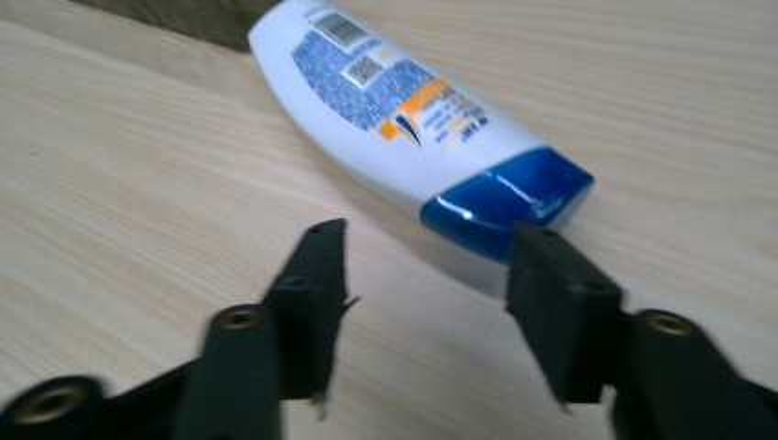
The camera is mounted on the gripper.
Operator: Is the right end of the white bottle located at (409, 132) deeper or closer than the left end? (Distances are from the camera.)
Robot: closer
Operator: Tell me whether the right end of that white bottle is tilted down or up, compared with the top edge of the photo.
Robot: down
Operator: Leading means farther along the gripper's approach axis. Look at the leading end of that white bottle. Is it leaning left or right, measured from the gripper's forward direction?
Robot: left
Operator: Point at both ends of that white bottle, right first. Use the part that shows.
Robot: (550, 237) and (257, 19)
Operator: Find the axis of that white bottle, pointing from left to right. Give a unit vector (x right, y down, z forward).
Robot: (0.68, 0.61, -0.41)
